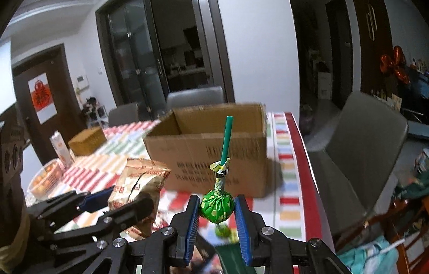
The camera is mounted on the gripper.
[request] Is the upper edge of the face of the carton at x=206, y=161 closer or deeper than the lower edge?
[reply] Closer
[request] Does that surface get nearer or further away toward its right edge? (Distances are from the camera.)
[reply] Nearer
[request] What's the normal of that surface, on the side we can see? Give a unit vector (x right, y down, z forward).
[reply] [-0.26, 0.53, -0.81]
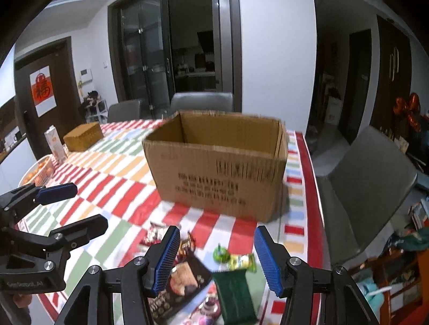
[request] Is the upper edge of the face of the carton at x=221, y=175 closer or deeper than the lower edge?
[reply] Closer
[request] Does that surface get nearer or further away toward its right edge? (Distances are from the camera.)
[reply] Nearer
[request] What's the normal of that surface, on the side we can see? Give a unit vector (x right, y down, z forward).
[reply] [-0.32, 0.58, -0.75]
